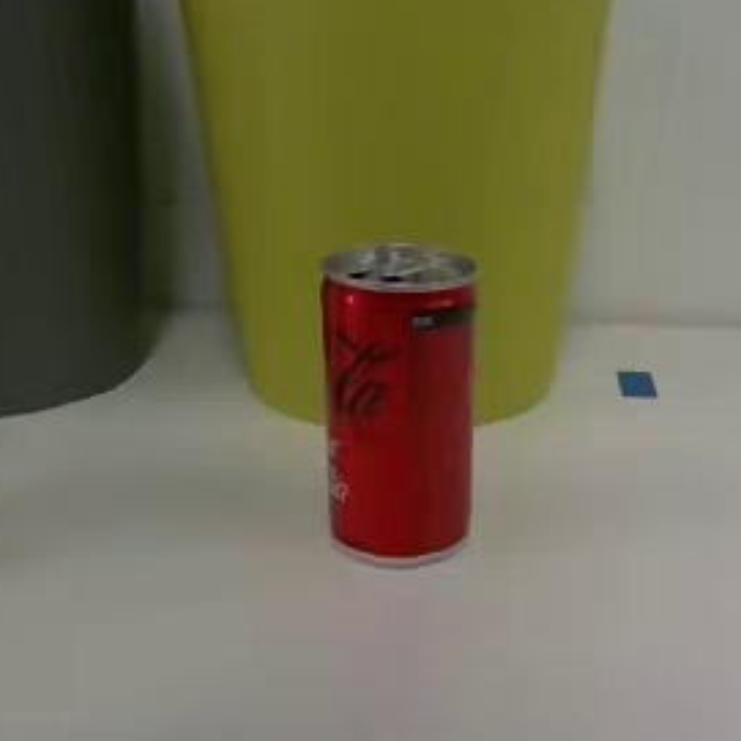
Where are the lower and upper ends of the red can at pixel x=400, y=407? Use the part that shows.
x=410, y=564 and x=390, y=244

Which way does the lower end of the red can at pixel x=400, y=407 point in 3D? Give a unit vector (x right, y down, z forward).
[0.06, 0.92, 0.39]

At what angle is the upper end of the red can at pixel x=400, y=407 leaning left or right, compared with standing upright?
3 deg left

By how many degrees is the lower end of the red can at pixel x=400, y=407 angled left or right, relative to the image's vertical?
4 deg right

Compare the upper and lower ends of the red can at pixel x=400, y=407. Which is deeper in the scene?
lower

